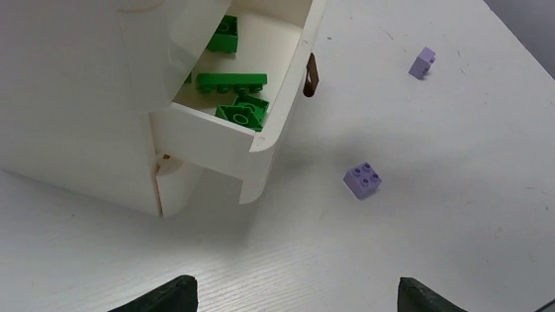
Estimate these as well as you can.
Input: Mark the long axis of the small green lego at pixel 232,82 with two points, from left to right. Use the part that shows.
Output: 196,81 and 266,83
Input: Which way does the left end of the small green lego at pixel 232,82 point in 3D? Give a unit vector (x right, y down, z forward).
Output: (-0.97, 0.03, -0.25)
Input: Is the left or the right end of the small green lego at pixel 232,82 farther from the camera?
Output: The right end
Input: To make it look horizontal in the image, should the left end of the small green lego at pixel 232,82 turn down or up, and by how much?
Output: Turn it down by 2°
